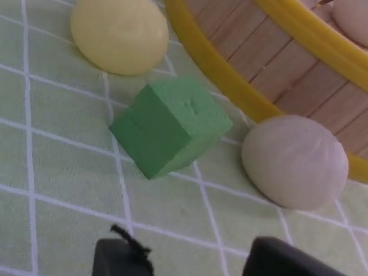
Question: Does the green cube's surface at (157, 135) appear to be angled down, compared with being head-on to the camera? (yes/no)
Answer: yes

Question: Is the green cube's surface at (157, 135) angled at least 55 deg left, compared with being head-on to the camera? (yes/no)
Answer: no

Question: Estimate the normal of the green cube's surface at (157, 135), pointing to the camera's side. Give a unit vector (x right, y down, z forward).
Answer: [-0.53, 0.20, -0.82]

